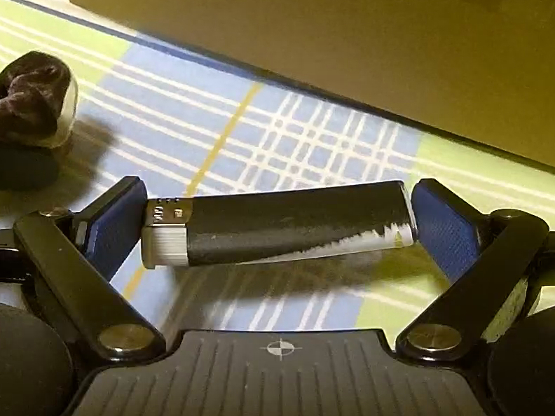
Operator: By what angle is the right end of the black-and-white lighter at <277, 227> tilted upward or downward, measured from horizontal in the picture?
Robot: 5° up.
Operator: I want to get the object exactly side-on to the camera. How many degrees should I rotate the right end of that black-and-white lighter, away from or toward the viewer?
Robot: Turn it 7° toward the viewer.
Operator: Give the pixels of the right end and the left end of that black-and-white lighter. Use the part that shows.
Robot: <413, 211> and <140, 235>
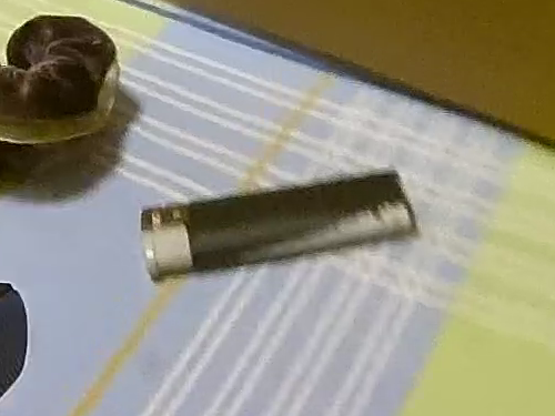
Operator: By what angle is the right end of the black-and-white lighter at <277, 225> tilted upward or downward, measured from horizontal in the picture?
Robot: 12° up.
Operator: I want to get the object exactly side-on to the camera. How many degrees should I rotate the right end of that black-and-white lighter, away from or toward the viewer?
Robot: Turn it 6° toward the viewer.
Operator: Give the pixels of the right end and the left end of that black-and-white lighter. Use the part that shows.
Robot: <411, 197> and <143, 252>
